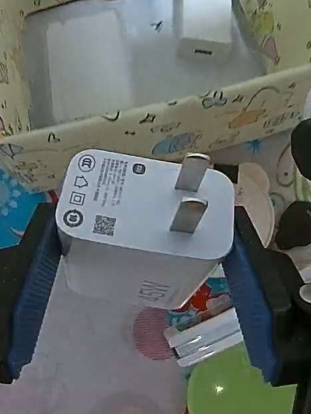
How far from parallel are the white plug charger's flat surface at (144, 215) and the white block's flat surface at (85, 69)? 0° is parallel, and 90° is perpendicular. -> 19°.
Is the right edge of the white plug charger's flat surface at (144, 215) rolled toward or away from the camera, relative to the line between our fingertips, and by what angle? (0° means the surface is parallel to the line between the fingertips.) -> Away by 2°.
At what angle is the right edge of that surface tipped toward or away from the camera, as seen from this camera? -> Away by 4°.
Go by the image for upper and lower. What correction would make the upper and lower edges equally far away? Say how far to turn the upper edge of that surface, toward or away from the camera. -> Turn it toward the camera by 25°.
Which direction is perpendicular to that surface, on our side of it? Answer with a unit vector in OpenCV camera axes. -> [0.09, -0.45, -0.89]
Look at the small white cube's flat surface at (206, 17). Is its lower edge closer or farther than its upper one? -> Closer.
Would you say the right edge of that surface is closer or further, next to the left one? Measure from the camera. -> Further.
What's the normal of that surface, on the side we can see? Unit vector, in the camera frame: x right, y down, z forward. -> [0.08, -0.14, -0.99]
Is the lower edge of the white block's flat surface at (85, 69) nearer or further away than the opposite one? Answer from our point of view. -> Nearer.
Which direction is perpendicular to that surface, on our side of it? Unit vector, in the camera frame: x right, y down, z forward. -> [0.00, -0.15, -0.99]
